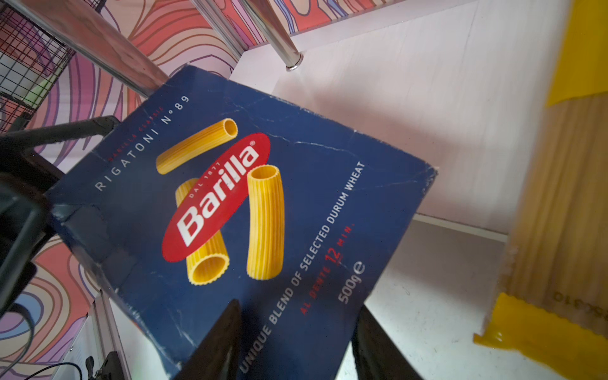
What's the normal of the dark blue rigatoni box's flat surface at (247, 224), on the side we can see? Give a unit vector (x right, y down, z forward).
[-0.08, -0.47, -0.88]

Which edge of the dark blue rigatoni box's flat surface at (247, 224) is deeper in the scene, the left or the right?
the left edge

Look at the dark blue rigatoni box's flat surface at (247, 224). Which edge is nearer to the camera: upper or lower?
the lower edge

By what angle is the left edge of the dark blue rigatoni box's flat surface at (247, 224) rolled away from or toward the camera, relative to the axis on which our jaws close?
away from the camera by 8 deg

